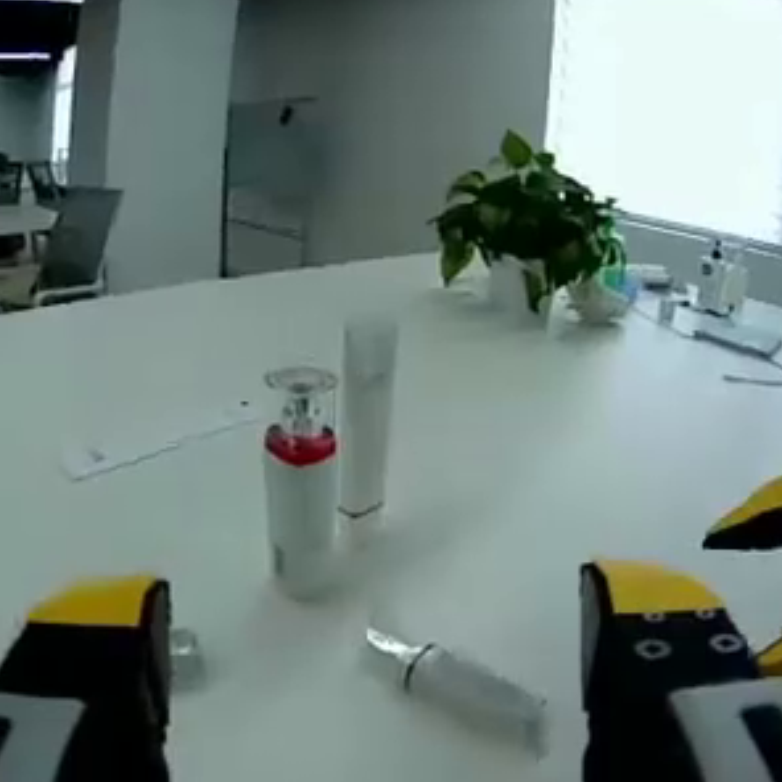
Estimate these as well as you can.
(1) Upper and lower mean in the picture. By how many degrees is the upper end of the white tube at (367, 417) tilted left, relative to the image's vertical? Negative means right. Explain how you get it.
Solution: Ends: upper (371, 315); lower (364, 519)
Result: -2
